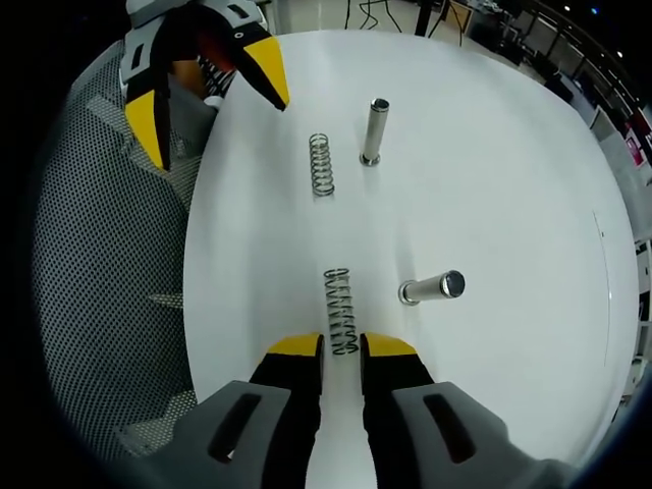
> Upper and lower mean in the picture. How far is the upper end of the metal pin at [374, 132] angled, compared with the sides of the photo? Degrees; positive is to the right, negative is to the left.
12
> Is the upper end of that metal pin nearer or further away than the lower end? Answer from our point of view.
Nearer
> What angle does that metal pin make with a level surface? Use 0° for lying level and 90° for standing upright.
86 degrees
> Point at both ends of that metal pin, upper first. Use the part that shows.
[381, 98] and [367, 165]
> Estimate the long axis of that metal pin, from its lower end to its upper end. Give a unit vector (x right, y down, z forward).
[-0.05, -0.23, -0.97]
